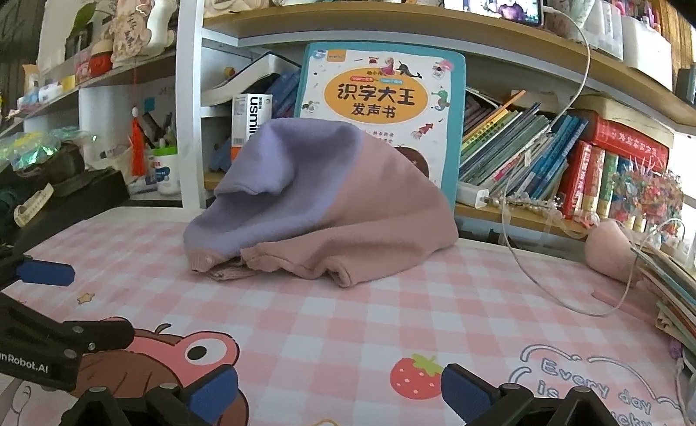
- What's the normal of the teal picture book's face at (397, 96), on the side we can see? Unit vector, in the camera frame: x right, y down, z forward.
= [-0.18, -0.03, -0.98]
